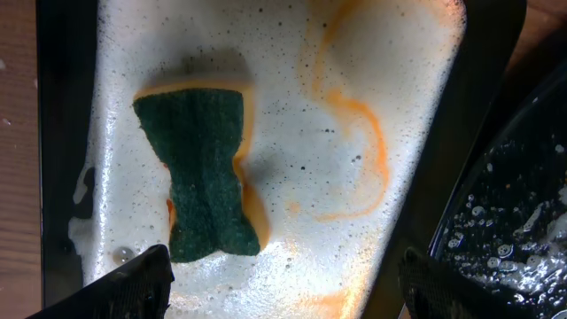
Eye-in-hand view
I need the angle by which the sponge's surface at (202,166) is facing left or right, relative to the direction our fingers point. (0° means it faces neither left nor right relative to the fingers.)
9° right
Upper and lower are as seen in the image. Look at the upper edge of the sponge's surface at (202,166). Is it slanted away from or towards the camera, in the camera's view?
Towards
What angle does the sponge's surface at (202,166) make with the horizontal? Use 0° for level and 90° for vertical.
3°
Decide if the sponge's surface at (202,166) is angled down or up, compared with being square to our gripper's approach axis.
Up
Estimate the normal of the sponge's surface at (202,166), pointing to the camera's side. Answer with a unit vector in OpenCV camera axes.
(0.15, 0.28, -0.95)
